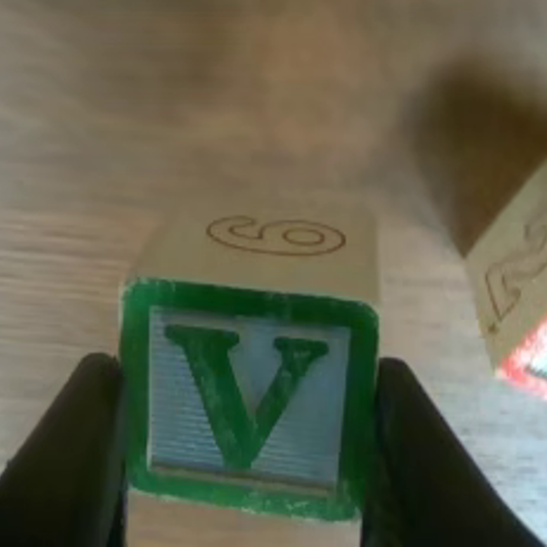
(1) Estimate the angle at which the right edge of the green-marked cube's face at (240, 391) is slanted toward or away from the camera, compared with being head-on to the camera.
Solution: Toward by 7 degrees.
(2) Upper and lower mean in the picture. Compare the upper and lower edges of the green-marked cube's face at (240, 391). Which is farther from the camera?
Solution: Lower.
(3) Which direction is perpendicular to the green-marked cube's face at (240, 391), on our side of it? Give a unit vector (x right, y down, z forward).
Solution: [-0.07, 0.23, -0.97]
